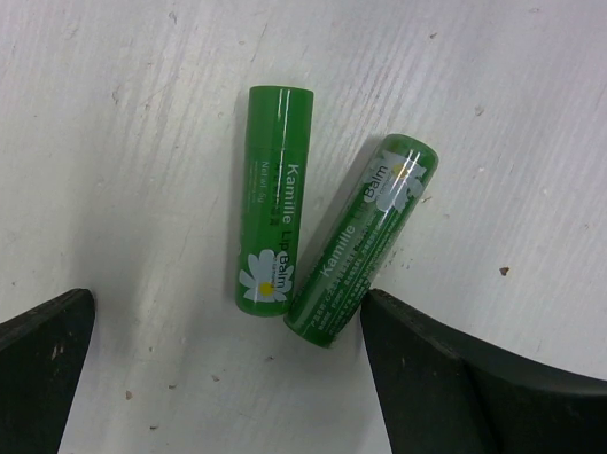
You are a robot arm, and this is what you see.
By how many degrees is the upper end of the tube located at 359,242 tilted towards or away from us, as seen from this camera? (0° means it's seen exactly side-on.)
towards by 1 deg

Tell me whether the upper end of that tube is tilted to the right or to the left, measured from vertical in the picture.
right

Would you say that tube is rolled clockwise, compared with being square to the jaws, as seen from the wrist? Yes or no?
yes

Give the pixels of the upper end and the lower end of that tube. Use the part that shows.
414,138 and 307,340

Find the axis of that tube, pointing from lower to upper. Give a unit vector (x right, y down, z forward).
(0.45, -0.89, -0.04)

